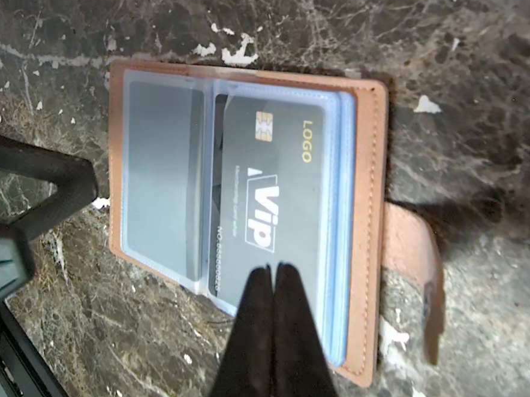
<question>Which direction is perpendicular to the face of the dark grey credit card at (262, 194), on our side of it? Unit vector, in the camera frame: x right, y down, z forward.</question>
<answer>x=-0.56, y=0.25, z=-0.79</answer>
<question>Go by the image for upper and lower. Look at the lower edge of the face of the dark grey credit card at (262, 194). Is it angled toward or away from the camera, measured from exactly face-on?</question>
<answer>Away.</answer>
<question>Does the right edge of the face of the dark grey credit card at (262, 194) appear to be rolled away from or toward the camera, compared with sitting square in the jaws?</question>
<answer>Toward.</answer>
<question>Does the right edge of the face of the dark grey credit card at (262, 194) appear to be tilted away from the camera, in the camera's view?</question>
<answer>No.</answer>
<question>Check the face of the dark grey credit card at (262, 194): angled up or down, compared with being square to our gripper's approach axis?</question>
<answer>Up.</answer>
